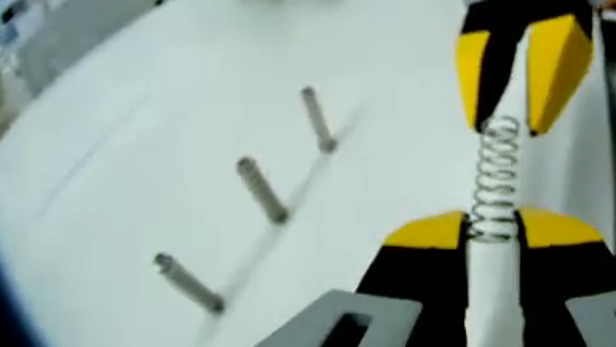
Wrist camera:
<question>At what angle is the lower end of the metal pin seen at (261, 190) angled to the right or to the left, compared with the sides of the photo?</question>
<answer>Right by 33°</answer>
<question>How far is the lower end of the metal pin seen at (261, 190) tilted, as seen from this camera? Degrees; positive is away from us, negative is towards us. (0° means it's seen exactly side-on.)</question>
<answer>41</answer>
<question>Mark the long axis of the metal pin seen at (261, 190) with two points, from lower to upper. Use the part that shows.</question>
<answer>(282, 221) and (241, 158)</answer>
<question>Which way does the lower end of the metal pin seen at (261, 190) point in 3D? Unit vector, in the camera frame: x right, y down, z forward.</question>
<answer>x=0.34, y=0.67, z=0.66</answer>
